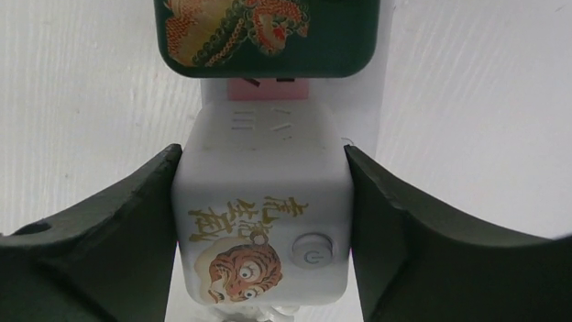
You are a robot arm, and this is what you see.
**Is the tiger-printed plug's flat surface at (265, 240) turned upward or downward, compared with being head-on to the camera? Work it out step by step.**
Normal (right, down, forward): x=0.05, y=0.48, z=-0.87
Result: Down.

